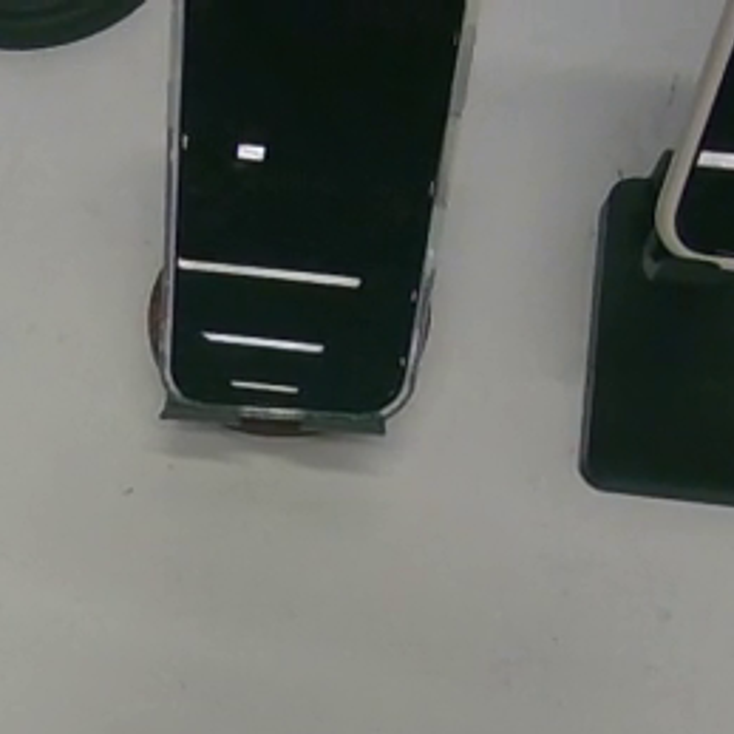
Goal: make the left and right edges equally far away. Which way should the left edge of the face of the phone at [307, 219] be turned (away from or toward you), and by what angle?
Turn it 2 degrees toward me

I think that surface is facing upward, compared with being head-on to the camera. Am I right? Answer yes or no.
No

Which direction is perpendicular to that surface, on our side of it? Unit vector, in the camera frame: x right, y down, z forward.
(0.01, 0.31, -0.95)

